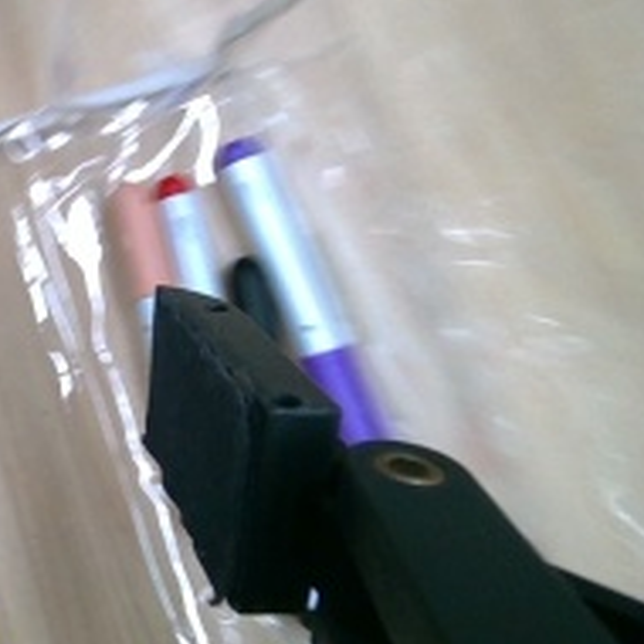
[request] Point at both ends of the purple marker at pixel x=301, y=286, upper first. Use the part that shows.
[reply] x=235, y=140 and x=370, y=442
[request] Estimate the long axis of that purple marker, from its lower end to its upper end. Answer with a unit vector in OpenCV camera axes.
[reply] [-0.37, -0.93, 0.05]
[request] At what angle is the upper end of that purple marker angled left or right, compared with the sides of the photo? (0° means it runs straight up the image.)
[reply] Left by 24 degrees.
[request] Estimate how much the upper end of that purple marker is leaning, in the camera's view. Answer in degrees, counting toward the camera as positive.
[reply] -6
